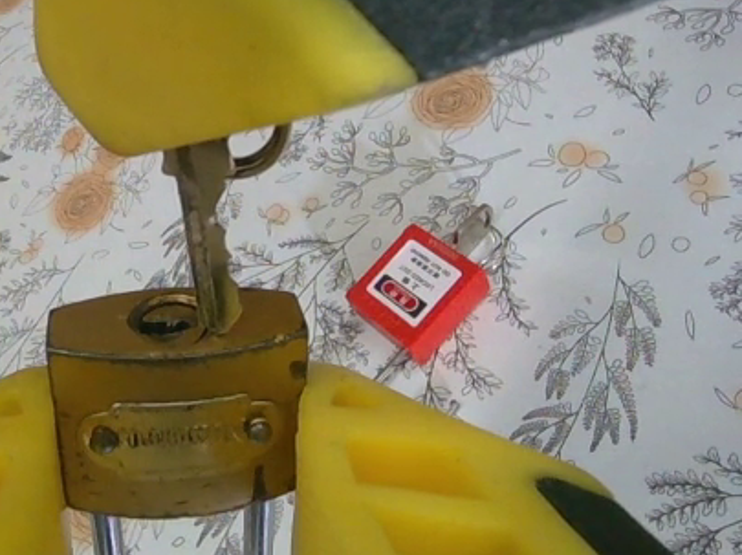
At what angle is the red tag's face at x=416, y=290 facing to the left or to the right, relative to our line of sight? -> 12° left
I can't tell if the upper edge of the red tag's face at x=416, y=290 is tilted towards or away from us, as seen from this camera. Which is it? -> Away
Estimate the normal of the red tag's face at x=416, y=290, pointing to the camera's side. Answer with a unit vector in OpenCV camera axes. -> [-0.24, -0.41, -0.88]
